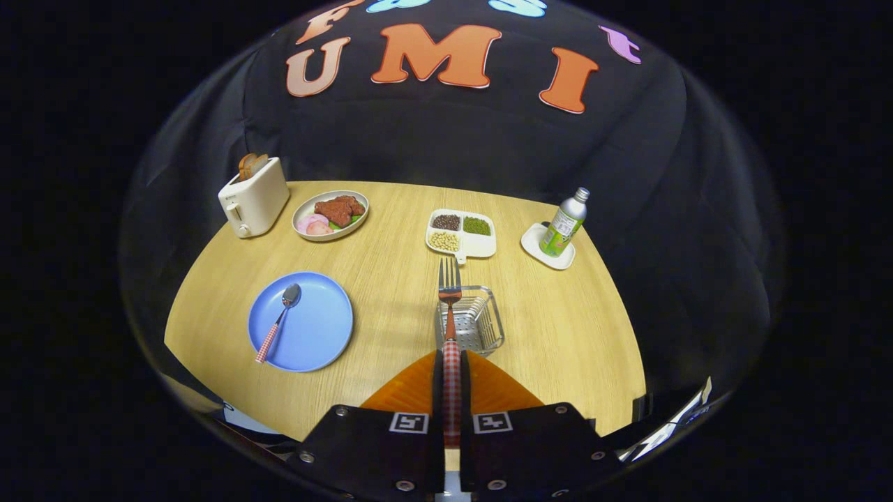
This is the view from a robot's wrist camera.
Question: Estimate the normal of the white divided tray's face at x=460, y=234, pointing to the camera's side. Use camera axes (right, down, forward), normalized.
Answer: (0.10, -0.67, -0.73)

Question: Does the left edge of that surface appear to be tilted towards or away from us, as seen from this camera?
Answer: Towards

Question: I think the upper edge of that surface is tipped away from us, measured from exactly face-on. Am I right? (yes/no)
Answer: Yes

